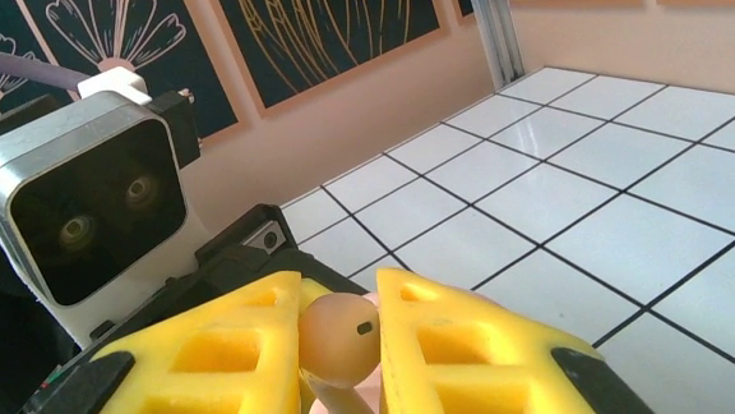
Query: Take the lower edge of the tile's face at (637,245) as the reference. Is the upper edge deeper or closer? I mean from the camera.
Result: Deeper
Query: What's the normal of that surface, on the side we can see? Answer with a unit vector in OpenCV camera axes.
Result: x=-0.32, y=-0.81, z=-0.50
